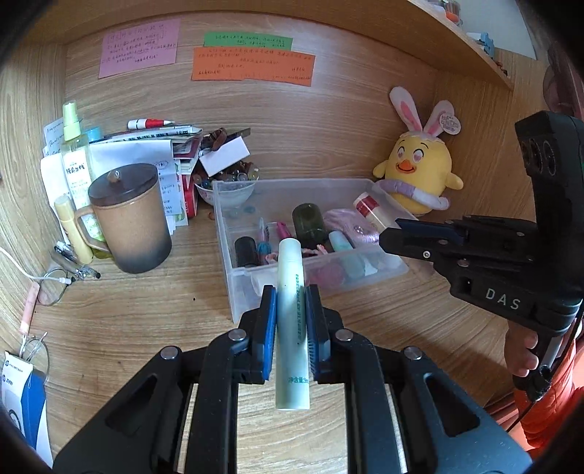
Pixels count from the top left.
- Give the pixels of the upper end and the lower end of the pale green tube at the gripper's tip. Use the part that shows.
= (289, 238) and (292, 409)
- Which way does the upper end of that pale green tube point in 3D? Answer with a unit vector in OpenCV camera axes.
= (-0.02, -0.76, 0.65)
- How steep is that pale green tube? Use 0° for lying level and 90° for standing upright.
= 11°.
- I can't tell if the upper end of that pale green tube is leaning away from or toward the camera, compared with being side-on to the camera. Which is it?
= Away.
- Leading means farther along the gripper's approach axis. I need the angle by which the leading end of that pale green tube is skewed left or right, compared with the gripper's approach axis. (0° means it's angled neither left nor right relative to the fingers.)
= 1° left.
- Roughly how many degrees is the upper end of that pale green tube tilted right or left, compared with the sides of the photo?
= 1° left.
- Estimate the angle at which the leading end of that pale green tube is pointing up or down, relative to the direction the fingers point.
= 34° up.
